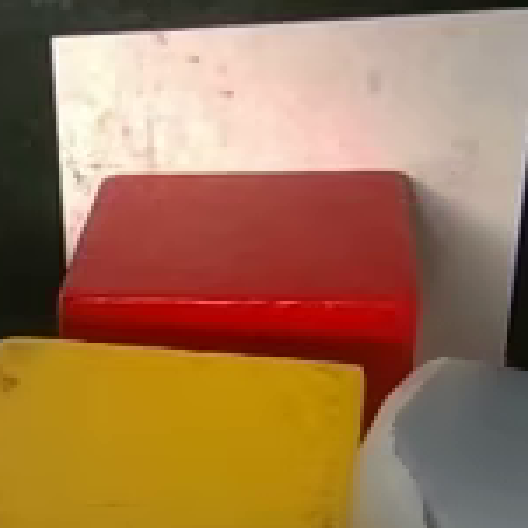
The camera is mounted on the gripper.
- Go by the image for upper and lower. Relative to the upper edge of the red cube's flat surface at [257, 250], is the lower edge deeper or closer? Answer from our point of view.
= Closer
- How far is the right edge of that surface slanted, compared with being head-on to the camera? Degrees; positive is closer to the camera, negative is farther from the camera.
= 0
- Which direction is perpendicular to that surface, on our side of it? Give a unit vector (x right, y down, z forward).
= (0.01, -0.91, -0.42)
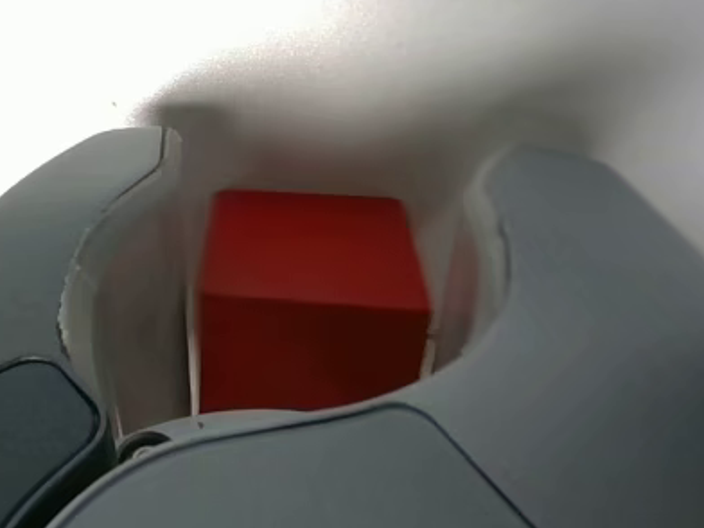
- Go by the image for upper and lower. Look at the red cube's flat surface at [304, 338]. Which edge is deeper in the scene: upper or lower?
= Lower
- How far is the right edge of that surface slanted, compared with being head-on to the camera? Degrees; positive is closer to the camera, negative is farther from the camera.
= -1
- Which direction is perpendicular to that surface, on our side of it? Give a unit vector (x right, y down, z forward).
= (0.08, 0.45, -0.89)
